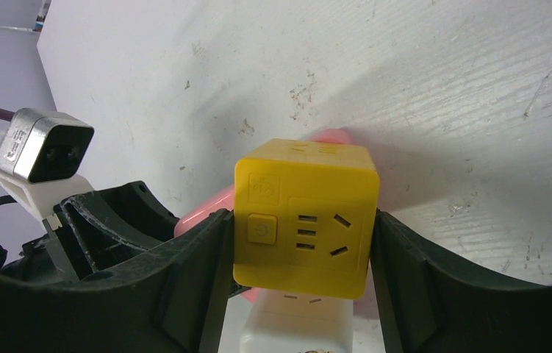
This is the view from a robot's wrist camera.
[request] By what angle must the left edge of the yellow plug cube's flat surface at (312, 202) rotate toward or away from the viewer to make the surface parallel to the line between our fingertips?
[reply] Turn it 9 degrees toward the viewer
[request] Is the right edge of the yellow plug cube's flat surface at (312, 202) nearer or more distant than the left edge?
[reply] Nearer
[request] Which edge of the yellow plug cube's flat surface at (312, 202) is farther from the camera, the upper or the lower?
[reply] The lower edge
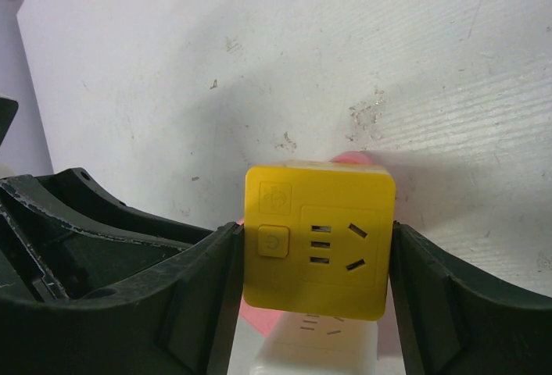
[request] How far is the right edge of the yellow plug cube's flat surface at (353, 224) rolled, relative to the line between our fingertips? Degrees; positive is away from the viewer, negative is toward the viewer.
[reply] -8
